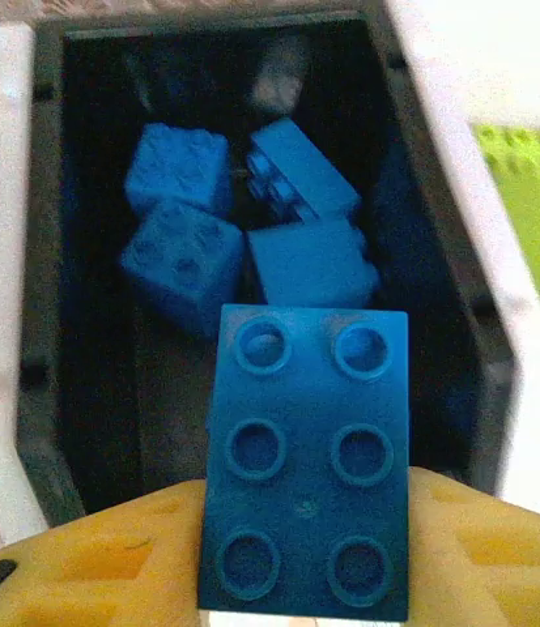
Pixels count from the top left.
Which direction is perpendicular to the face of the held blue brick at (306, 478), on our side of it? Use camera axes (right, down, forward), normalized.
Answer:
[-0.07, -0.23, -0.97]
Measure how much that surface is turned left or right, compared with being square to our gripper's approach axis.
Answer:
1° left
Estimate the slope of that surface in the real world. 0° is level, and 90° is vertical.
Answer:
11°
